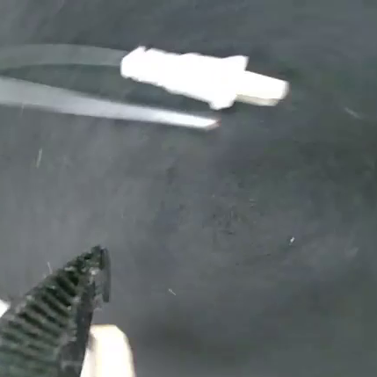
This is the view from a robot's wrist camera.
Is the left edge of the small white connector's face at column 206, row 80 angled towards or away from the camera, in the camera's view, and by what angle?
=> 4° towards
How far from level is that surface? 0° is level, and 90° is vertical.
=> 0°
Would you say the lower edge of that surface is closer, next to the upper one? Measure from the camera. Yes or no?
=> No
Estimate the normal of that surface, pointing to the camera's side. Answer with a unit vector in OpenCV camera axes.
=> [0.03, 0.49, -0.87]
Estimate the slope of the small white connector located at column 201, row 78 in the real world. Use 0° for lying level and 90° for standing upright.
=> 0°
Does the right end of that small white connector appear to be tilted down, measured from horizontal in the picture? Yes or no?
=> Yes
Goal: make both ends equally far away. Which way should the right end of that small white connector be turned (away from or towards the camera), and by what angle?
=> Turn it 7° towards the camera
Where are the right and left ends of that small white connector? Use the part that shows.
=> column 285, row 96 and column 120, row 61
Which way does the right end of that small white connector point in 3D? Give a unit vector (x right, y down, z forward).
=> [0.97, 0.21, 0.15]
